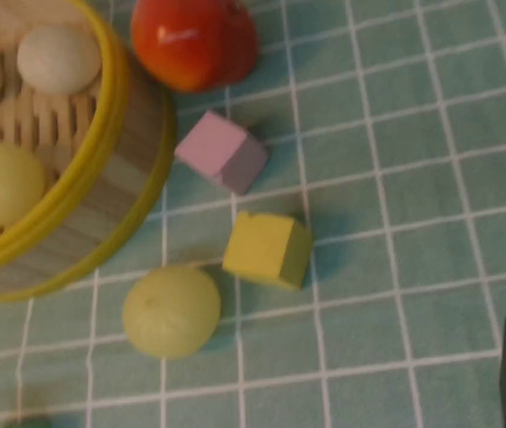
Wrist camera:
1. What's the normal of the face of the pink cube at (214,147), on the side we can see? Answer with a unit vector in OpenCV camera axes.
[-0.40, -0.37, -0.84]
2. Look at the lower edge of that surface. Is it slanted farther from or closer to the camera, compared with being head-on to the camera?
closer to the camera
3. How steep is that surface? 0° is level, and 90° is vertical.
1 degree
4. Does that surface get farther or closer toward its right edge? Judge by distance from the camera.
closer
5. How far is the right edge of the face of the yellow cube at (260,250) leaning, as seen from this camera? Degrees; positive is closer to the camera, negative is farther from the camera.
26
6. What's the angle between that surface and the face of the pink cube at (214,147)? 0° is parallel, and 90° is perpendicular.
3 degrees
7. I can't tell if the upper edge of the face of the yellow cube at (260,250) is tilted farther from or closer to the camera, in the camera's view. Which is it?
farther from the camera
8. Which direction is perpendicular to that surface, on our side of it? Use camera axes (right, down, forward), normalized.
[-0.42, -0.33, -0.84]
